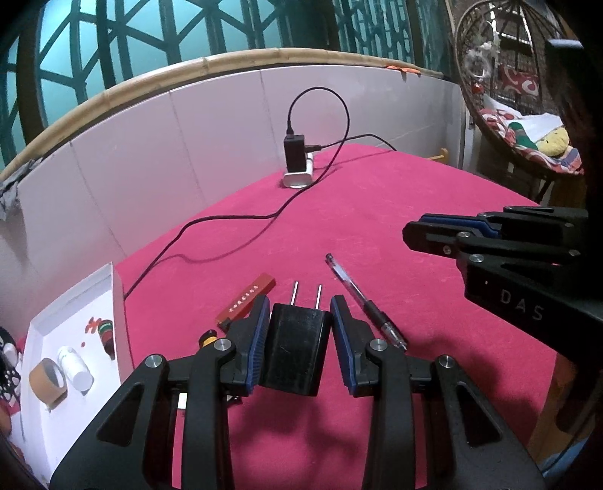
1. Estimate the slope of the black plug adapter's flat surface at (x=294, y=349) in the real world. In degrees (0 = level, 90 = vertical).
22°
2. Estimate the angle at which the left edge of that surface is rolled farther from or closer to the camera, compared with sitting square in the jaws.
5° farther
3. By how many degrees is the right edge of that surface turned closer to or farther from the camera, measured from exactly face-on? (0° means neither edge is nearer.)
5° closer
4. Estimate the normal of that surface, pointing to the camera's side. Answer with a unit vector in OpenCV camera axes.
[-0.06, -0.47, -0.88]
